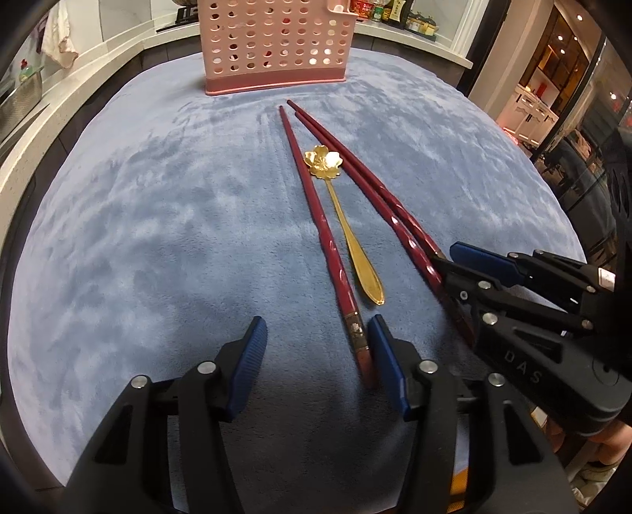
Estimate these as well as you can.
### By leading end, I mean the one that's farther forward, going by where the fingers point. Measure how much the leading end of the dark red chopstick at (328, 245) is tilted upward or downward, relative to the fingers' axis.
upward by 49°

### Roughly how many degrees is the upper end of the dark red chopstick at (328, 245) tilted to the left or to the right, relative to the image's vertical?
to the left by 18°

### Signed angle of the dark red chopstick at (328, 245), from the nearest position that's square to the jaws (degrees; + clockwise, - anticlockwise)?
-20

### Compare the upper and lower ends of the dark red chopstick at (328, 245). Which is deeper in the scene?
the upper end

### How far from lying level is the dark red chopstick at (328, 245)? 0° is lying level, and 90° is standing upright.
0°

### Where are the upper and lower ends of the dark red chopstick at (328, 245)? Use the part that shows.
(280, 106) and (373, 386)

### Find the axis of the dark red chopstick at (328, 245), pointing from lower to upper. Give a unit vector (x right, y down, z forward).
(-0.26, -0.87, 0.42)

